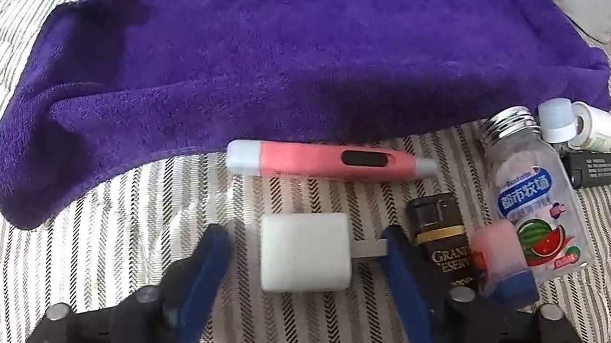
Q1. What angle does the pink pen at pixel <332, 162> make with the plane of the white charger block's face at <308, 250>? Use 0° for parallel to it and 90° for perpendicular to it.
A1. 3 degrees

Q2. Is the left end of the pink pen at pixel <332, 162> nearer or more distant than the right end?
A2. Nearer

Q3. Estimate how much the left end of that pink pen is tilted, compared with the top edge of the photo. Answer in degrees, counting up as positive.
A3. 4

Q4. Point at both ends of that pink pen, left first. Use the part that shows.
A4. <226, 155> and <437, 169>

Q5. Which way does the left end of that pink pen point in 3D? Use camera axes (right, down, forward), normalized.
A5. (-0.99, -0.07, -0.10)

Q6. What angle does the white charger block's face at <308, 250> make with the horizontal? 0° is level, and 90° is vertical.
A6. 3 degrees

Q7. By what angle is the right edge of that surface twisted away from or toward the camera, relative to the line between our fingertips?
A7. Away by 2 degrees

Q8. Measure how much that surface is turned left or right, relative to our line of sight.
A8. Right by 4 degrees

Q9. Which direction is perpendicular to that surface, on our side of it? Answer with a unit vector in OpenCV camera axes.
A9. (0.06, -0.35, -0.94)

